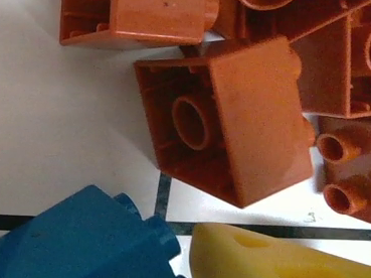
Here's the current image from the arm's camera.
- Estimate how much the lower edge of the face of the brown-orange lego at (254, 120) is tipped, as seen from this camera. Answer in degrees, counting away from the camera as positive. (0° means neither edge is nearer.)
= 8
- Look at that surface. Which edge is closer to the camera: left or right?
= left
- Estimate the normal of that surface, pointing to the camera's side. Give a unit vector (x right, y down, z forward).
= (0.55, 0.15, -0.82)
